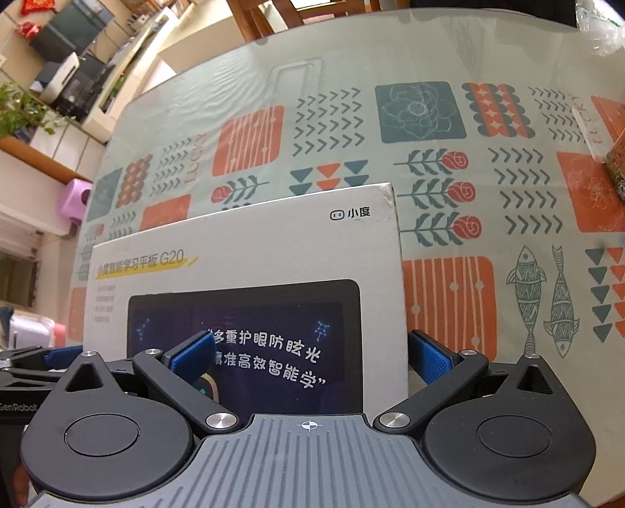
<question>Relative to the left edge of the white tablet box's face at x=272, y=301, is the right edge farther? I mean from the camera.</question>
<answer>nope</answer>
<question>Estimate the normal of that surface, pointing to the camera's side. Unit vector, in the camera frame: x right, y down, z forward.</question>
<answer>x=-0.29, y=-0.25, z=-0.92</answer>
